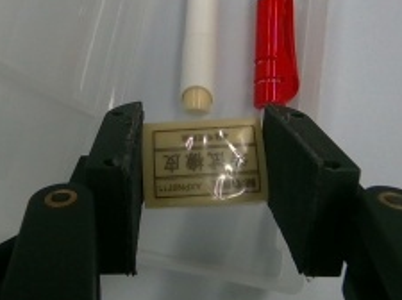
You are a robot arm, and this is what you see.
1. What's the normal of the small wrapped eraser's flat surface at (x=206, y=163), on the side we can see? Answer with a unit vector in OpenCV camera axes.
[0.11, 0.00, -0.99]
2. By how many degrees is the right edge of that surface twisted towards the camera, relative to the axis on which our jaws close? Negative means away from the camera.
-2
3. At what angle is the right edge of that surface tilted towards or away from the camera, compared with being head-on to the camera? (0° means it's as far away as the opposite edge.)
7 degrees away from the camera
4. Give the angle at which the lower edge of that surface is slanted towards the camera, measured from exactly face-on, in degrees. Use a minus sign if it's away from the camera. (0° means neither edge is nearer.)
-2
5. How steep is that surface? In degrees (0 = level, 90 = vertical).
11 degrees
